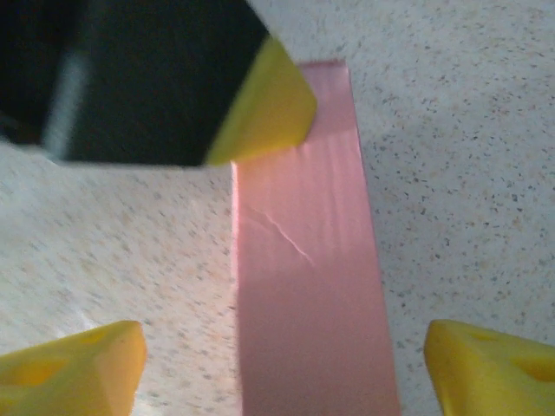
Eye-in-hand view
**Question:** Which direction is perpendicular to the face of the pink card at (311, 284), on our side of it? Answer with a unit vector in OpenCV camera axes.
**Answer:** (-0.09, -0.33, -0.94)

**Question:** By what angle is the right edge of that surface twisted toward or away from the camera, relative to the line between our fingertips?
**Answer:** Toward by 4°.

